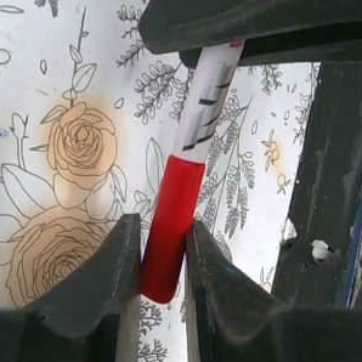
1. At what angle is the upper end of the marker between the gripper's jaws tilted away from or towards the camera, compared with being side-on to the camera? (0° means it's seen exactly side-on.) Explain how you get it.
Ends: upper (221, 36); lower (150, 300)
Axis, lower to upper (right, down, forward): (0.26, -0.95, -0.16)
Result: Towards by 8 degrees
